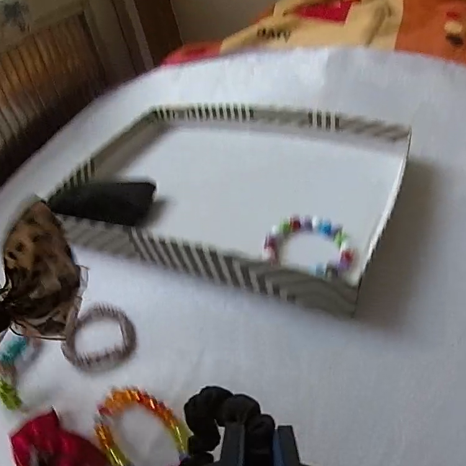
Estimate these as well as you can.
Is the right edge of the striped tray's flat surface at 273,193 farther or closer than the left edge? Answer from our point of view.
Closer.
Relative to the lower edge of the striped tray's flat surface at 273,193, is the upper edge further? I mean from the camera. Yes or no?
Yes.
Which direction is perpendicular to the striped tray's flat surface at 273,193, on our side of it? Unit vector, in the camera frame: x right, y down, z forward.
(-0.18, -0.73, -0.65)
